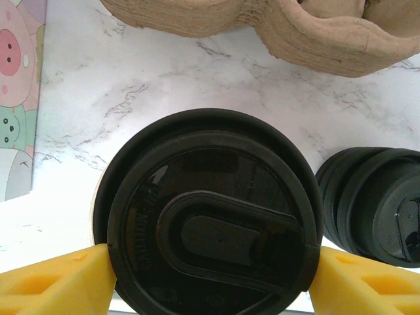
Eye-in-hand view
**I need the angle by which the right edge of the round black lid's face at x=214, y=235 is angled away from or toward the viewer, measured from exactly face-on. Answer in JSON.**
{"direction": "away", "degrees": 1}

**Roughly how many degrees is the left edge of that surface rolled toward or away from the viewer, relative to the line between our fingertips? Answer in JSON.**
{"direction": "none", "degrees": 0}

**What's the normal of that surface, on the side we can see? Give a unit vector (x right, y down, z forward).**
[0.00, 0.03, -1.00]

